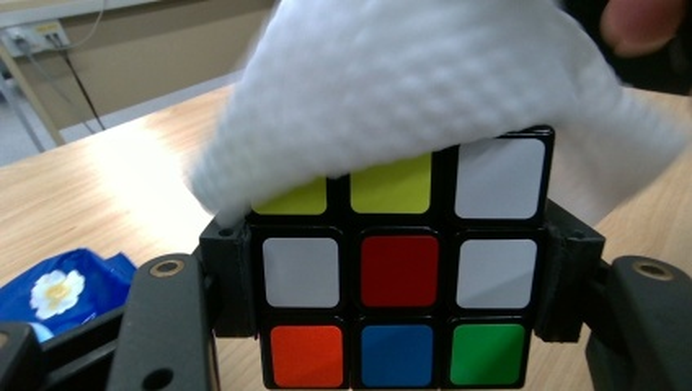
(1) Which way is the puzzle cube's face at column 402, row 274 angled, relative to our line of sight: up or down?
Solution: down
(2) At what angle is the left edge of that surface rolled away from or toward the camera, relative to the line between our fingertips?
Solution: 3 degrees away
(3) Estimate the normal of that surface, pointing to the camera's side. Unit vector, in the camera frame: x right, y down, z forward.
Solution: (-0.06, 0.16, -0.99)
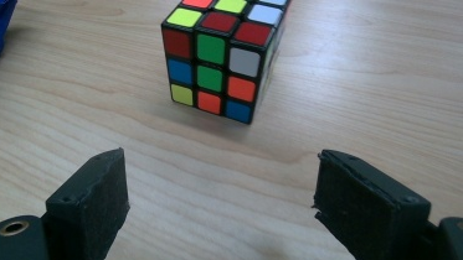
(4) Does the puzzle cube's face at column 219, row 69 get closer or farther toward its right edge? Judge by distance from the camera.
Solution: closer
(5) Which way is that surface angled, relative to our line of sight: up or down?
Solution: down
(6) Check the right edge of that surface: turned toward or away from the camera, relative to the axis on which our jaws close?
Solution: toward
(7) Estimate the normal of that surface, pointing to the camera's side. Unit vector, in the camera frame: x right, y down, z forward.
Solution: (-0.32, 0.72, -0.62)
